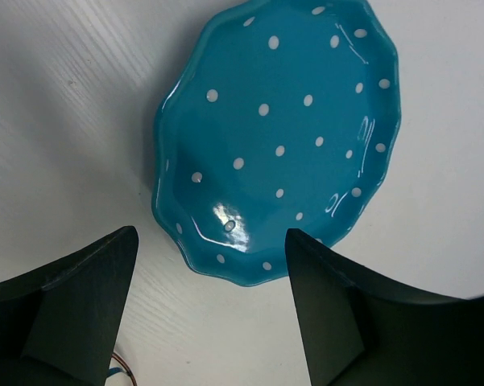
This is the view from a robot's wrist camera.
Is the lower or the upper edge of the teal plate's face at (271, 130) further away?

Lower.

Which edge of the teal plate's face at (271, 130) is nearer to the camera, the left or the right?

Left.

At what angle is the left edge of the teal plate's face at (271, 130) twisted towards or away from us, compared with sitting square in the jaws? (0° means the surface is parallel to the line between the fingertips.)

Towards by 28 degrees.

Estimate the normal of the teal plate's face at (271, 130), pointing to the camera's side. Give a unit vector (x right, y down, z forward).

x=0.52, y=0.37, z=-0.77

